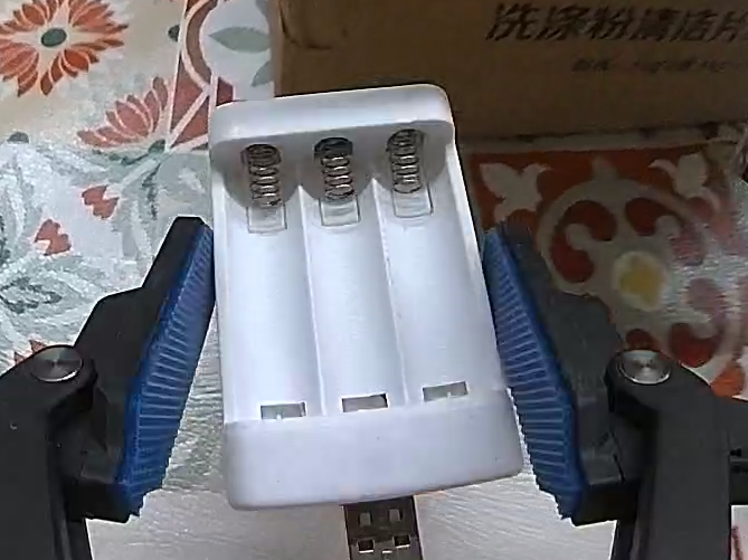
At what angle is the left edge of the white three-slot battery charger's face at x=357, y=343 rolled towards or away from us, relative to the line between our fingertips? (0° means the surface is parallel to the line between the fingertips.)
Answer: 1° away.
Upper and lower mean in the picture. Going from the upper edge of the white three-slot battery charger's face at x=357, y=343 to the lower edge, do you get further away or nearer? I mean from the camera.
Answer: Nearer.
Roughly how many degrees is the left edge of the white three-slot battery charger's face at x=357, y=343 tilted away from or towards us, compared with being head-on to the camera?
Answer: 1° towards.
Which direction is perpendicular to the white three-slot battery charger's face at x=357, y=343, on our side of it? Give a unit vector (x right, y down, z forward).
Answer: (0.03, -0.37, -0.93)
